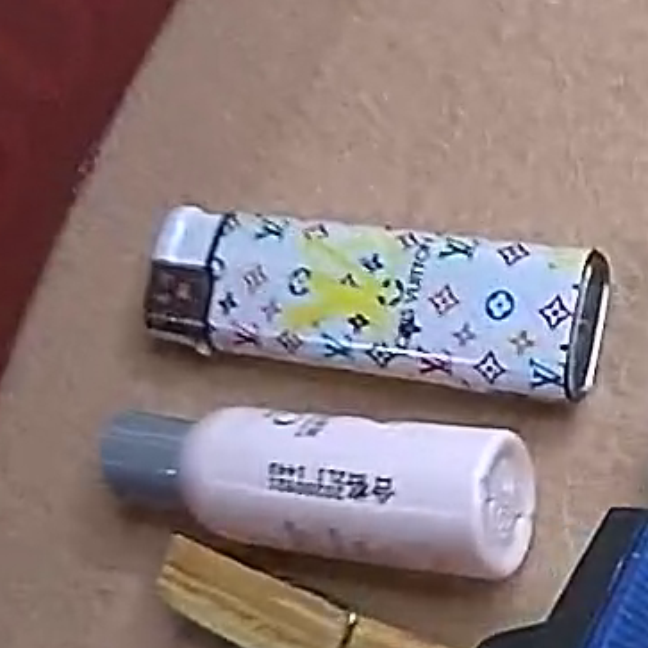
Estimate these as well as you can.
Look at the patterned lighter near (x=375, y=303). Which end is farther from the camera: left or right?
Left.
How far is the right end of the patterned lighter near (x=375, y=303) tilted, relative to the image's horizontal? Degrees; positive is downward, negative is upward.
9
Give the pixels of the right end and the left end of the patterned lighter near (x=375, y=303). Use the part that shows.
(x=604, y=336) and (x=149, y=266)
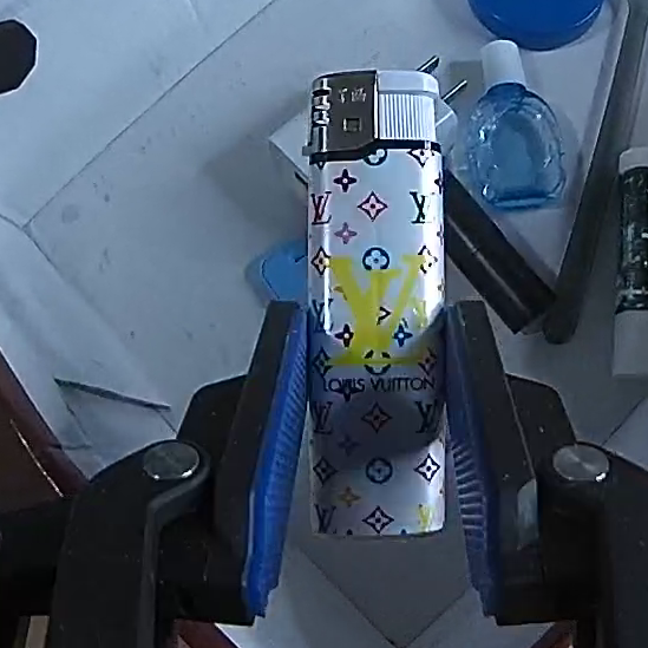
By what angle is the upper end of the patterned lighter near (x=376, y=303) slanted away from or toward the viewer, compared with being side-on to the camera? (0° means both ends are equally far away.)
Away by 2°.
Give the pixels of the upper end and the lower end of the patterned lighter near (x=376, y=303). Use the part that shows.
(x=374, y=71) and (x=378, y=535)
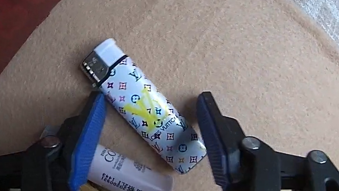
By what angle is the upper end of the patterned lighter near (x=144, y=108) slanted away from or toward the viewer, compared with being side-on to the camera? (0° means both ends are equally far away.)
Toward by 3°.
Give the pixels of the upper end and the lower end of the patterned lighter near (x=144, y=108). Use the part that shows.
(x=93, y=49) and (x=196, y=164)
